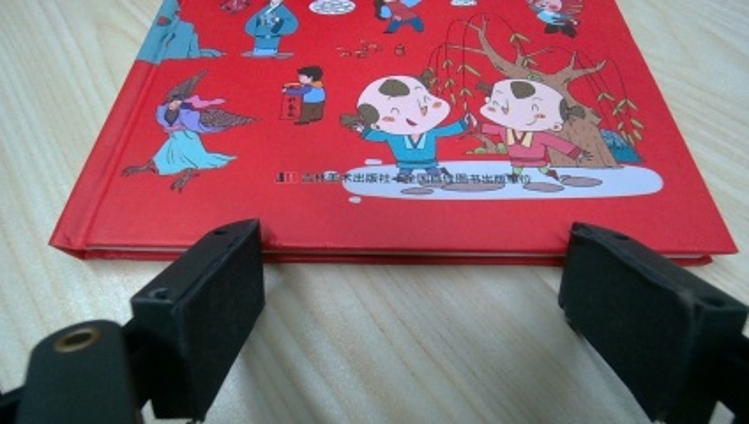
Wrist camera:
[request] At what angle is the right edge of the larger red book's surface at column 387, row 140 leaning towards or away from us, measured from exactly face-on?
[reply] 2° away
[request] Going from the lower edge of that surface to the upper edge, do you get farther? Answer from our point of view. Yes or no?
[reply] yes
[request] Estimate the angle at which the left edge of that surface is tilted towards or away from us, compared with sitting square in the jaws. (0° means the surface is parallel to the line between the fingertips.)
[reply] 1° away
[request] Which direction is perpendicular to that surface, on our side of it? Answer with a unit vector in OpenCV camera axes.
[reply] (0.00, -0.48, -0.88)
